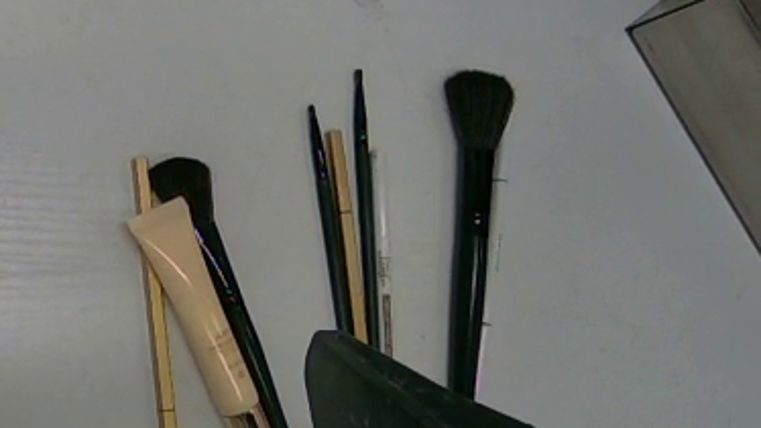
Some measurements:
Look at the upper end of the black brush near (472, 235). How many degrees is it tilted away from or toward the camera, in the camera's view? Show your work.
Ends: upper (480, 71); lower (462, 395)
Axis, lower to upper (right, down, forward): x=0.05, y=-0.99, z=0.13
Result: Away by 6°
